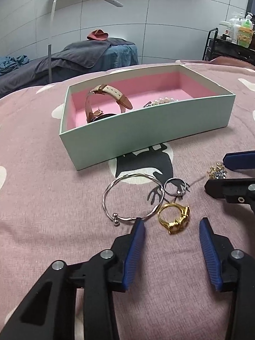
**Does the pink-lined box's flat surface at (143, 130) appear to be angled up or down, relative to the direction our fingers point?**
down

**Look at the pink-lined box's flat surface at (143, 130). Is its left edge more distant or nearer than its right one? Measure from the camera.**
nearer

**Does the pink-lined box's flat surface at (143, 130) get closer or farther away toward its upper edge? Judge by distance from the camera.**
closer

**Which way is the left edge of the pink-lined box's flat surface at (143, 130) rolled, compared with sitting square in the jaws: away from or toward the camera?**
toward the camera

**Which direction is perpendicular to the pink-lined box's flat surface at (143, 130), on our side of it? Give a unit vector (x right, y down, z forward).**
[0.28, 0.69, -0.67]

